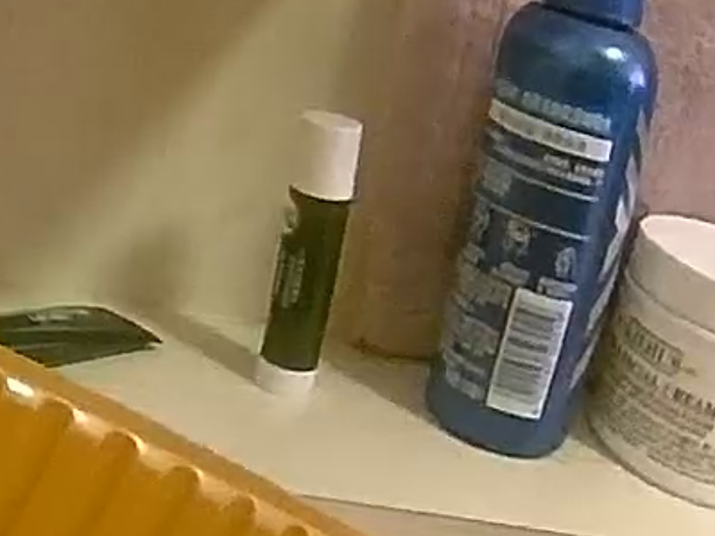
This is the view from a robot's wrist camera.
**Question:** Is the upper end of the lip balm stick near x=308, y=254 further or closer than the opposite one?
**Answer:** closer

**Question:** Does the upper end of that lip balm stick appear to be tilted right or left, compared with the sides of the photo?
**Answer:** right

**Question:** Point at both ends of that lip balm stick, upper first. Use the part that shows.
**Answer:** x=334, y=113 and x=279, y=394

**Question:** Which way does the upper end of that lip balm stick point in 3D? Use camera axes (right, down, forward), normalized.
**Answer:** (0.22, -0.94, -0.25)

